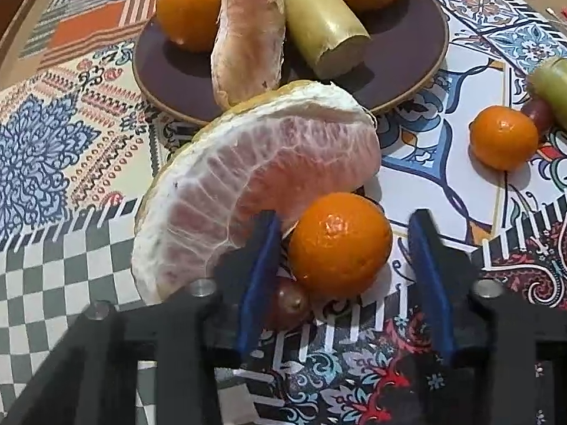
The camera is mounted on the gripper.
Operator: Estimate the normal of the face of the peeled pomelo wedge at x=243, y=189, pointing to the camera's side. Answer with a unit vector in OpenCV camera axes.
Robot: (0.19, 0.12, -0.97)
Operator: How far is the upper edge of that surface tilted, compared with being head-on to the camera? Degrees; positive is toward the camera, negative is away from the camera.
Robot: 4
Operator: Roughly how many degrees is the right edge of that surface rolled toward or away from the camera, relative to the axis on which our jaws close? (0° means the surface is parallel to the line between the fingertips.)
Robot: Away by 20°
